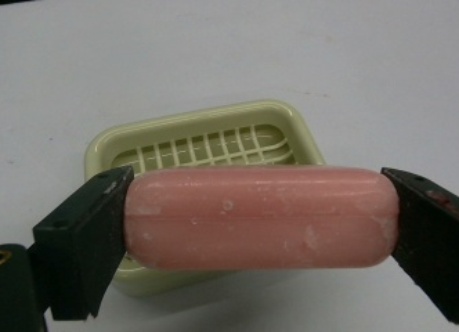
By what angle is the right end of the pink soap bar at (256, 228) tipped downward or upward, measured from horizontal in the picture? up by 1 deg
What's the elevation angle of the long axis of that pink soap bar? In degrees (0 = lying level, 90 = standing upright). 3 deg
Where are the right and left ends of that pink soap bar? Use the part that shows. (400, 226) and (125, 229)
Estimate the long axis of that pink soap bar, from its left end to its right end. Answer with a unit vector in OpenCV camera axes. (1.00, -0.01, 0.01)
